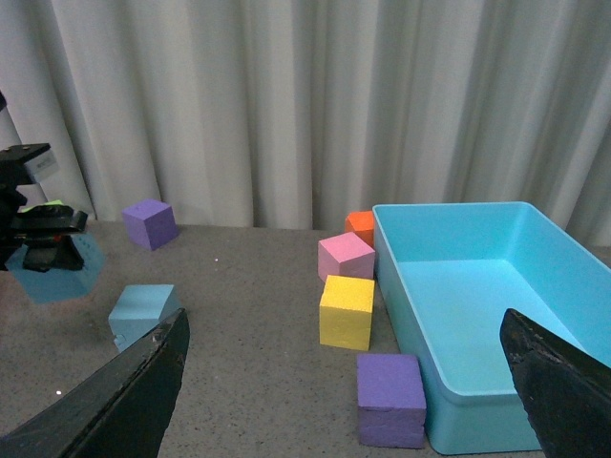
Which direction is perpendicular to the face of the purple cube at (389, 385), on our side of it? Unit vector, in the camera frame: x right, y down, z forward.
[-0.03, -0.86, -0.50]
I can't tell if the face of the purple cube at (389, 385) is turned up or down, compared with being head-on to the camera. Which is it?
up
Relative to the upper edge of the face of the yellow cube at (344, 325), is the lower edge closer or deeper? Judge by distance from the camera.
deeper
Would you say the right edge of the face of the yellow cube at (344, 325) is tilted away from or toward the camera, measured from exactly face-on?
toward
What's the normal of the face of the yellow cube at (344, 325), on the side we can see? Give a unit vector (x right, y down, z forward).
[-0.23, 0.48, -0.85]
